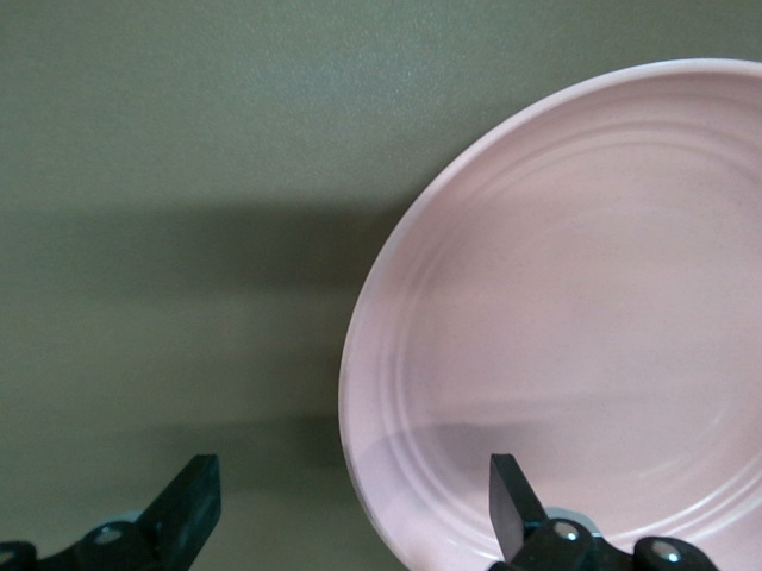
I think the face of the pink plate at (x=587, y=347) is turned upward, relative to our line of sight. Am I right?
No.
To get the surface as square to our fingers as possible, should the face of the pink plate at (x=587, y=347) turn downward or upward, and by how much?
Turn it upward by 11 degrees.
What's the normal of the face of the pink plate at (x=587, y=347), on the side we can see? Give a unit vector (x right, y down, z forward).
x=0.06, y=0.26, z=-0.96
